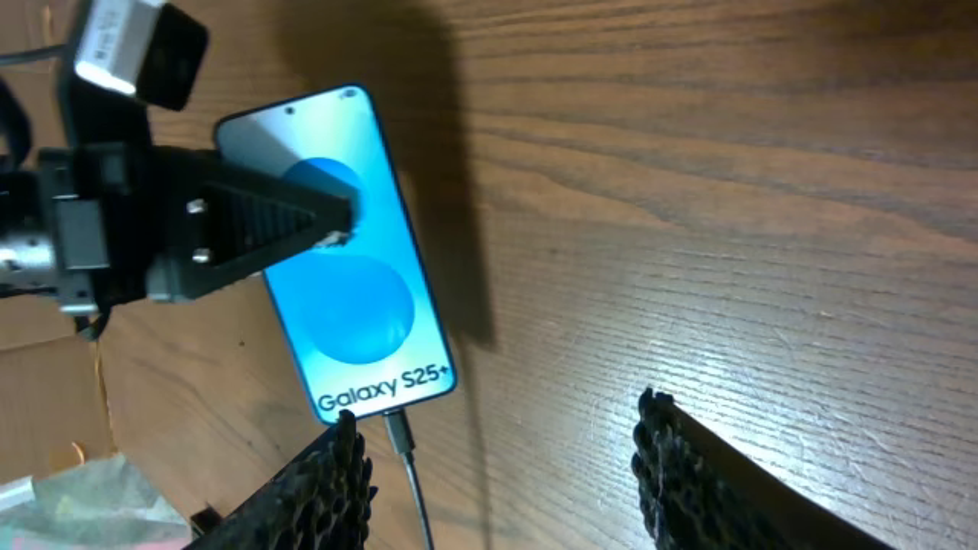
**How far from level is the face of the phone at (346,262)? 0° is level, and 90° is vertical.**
42°.

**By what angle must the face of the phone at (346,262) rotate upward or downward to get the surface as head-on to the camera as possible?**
Turn it 9° up.

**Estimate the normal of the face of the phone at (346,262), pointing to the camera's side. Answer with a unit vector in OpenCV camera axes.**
[0.08, 0.18, -0.98]

